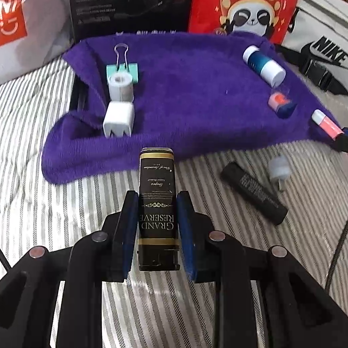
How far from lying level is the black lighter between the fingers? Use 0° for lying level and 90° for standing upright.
5 degrees.
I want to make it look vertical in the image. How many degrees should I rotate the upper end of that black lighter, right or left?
Turn it right by 3 degrees.
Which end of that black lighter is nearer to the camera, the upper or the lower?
The lower end.
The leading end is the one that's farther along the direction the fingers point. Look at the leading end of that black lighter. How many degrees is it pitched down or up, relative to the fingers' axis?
Up by 43 degrees.
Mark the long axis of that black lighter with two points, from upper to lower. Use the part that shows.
(155,148) and (161,270)
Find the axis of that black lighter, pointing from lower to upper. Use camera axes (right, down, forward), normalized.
[-0.08, -0.92, 0.39]
